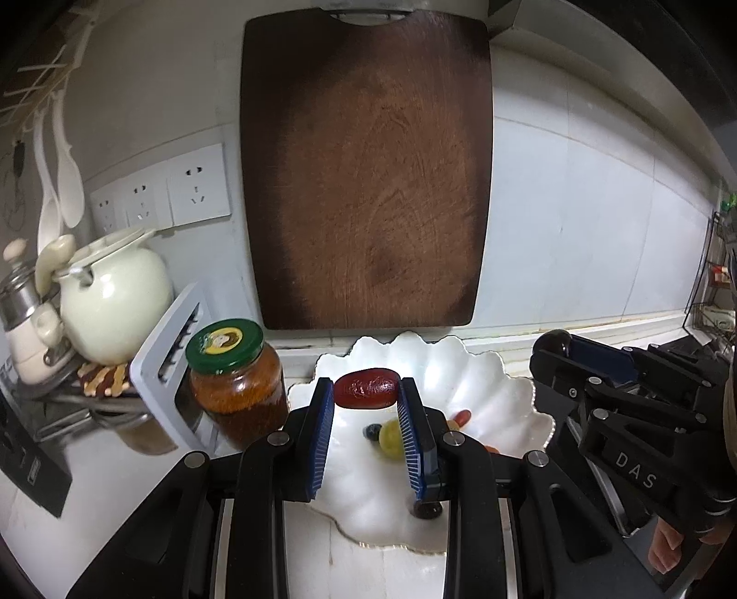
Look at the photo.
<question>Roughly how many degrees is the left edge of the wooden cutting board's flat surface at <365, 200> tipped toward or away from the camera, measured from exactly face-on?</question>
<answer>toward the camera by 2°</answer>
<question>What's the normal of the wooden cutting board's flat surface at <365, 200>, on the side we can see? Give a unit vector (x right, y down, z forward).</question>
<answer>(0.05, 0.45, -0.89)</answer>
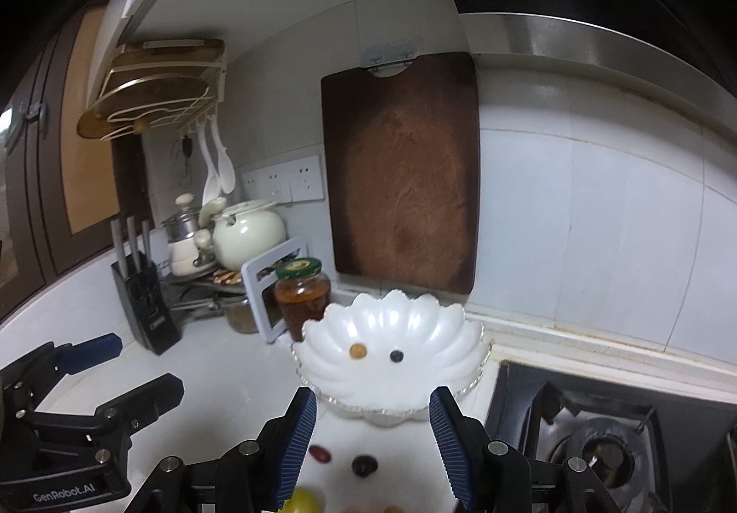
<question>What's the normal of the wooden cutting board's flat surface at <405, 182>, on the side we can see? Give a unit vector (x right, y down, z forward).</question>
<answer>(-0.51, 0.29, -0.81)</answer>
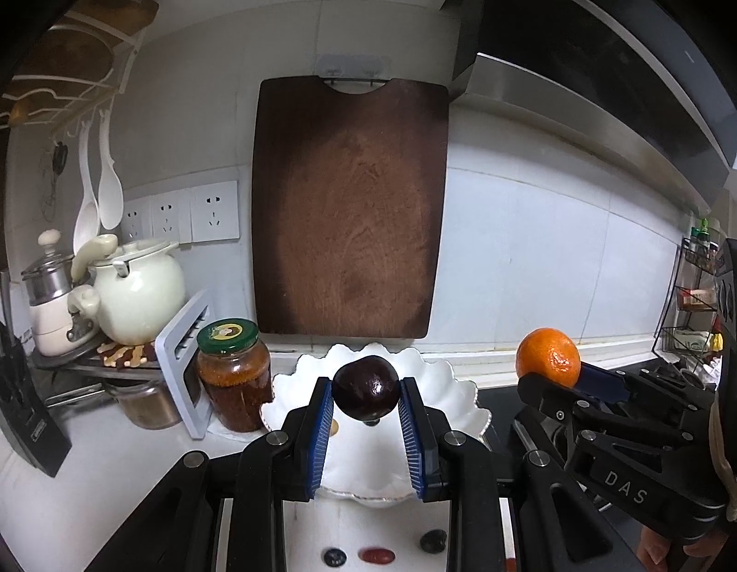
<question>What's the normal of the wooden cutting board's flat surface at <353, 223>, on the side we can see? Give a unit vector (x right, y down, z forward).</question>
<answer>(0.05, 0.30, -0.95)</answer>
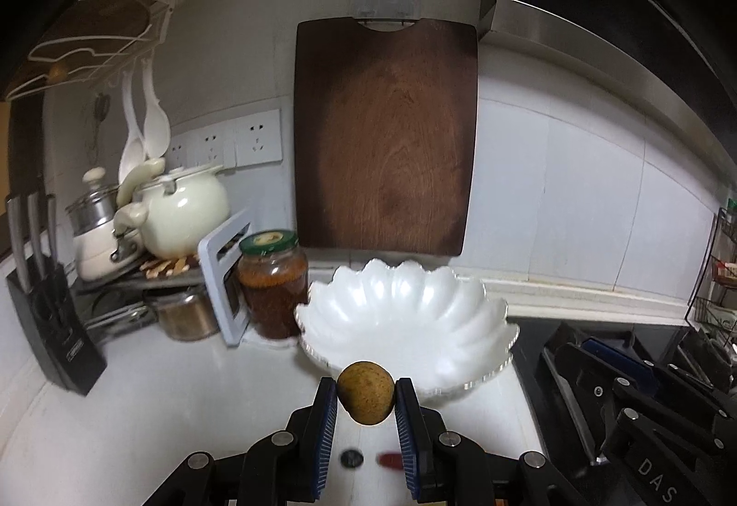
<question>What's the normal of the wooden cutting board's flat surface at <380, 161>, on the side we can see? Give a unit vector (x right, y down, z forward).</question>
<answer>(-0.10, 0.35, -0.93)</answer>
